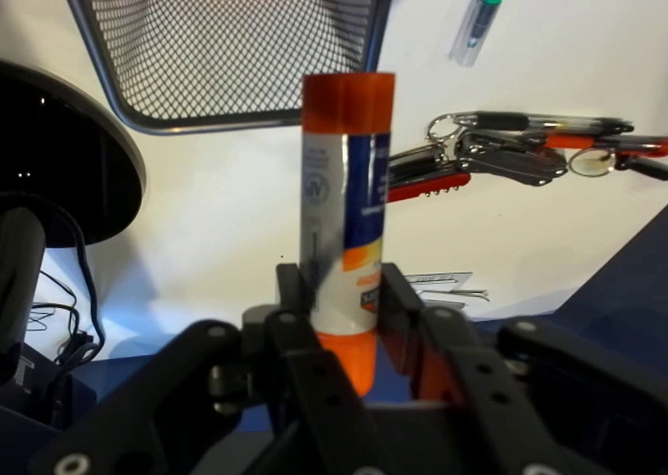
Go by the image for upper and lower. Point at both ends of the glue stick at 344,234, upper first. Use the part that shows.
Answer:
341,73 and 347,393
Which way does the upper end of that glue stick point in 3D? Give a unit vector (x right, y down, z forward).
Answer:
[-0.02, -0.94, -0.33]
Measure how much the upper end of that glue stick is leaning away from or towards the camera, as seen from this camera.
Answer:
21° towards the camera
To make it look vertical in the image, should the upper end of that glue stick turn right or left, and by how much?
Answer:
turn it 1° right
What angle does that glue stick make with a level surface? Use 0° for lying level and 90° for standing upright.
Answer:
40°
